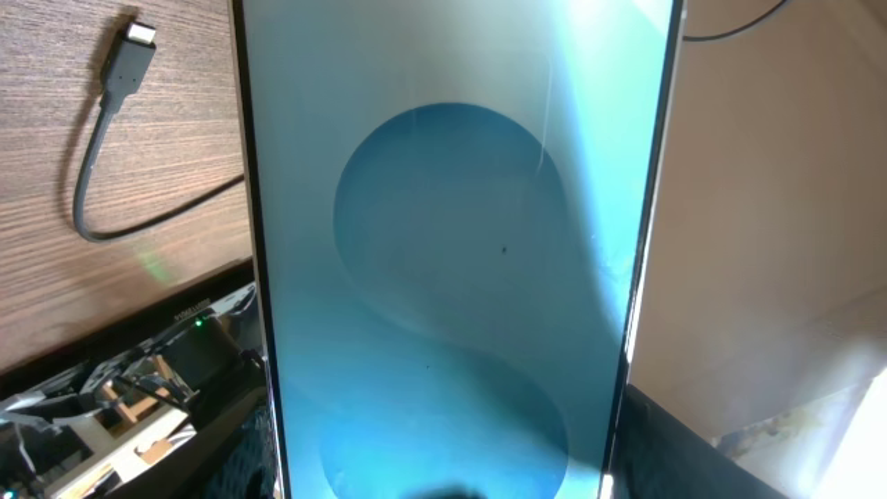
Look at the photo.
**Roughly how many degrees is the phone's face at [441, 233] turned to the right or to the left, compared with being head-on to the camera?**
To the left by 1°.

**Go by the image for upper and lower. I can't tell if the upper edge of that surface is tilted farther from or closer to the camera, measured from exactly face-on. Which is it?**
Closer to the camera.

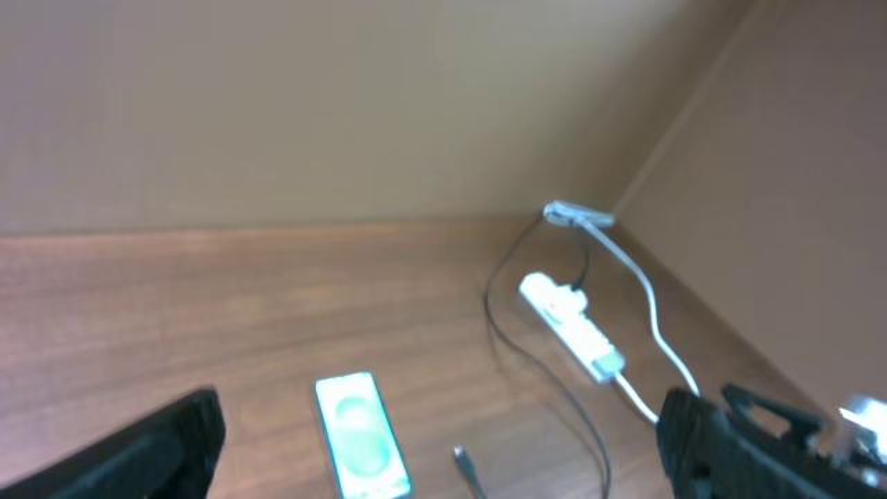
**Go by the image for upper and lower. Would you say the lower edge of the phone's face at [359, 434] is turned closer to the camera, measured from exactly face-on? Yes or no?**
Yes.

